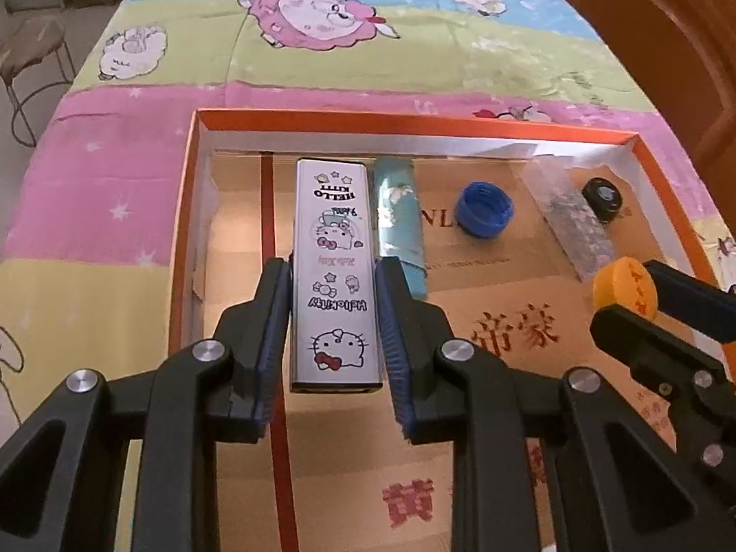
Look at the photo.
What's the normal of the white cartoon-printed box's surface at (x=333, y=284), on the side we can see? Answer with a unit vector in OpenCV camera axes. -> x=0.20, y=-0.38, z=-0.90
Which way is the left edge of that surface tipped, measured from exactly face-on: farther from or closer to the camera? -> closer
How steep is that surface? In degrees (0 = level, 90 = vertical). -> 4°
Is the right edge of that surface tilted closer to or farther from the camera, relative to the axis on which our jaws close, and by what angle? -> 7° farther
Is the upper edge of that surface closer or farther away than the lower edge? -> farther away
